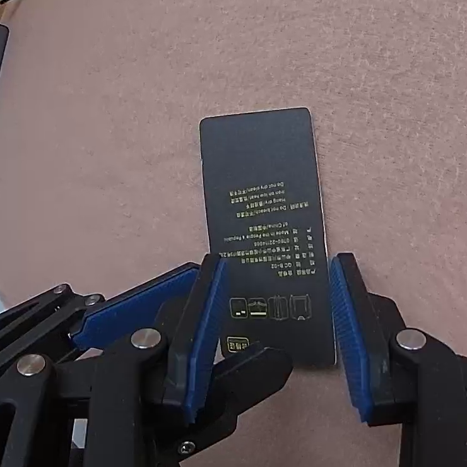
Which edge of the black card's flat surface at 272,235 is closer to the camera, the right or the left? Right
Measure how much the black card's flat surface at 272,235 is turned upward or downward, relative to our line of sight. Down by 3 degrees
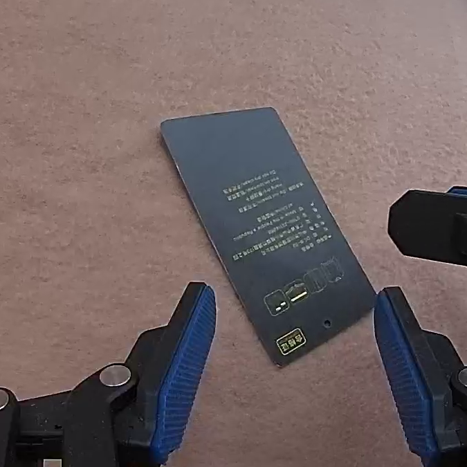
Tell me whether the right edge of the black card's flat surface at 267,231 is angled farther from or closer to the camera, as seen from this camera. Farther
